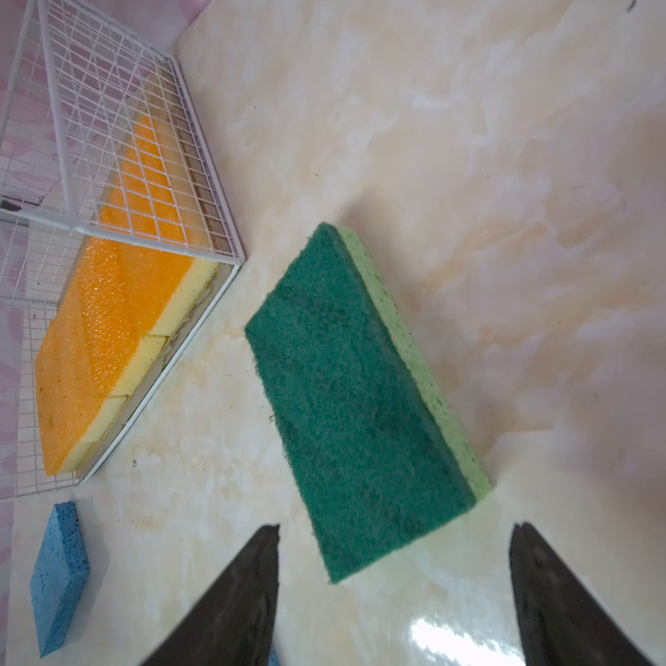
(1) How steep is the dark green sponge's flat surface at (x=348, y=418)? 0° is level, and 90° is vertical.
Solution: 0°
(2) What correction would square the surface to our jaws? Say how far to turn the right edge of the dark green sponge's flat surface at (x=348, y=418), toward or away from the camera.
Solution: turn it 37° away from the camera
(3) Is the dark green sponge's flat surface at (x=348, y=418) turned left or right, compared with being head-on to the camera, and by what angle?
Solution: 43° left
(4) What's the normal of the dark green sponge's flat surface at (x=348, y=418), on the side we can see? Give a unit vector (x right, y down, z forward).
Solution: [-0.71, -0.06, -0.71]
